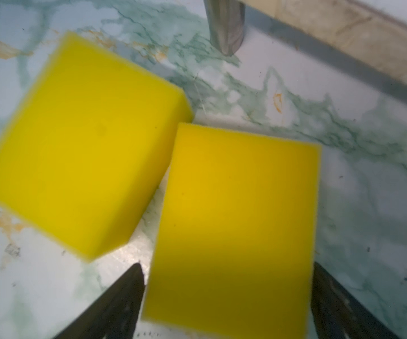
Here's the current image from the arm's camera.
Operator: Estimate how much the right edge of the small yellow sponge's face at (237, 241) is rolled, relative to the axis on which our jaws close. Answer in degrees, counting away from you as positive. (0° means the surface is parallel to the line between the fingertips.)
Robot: -2
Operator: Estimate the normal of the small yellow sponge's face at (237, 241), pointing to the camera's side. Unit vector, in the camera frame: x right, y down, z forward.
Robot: x=-0.13, y=-0.12, z=-0.98
